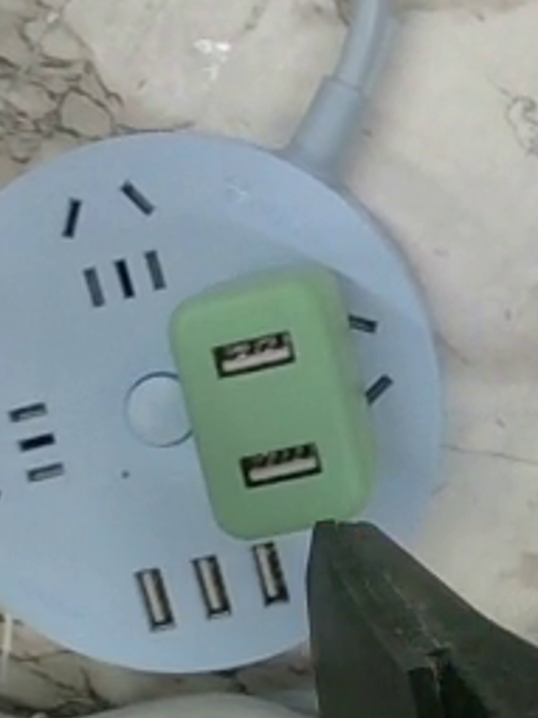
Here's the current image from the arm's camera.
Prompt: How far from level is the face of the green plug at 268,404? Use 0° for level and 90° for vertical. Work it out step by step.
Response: Normal (right, down, forward): [-0.10, 0.10, -0.99]
Up: [-0.10, 0.10, -0.99]
Result: 0 degrees.

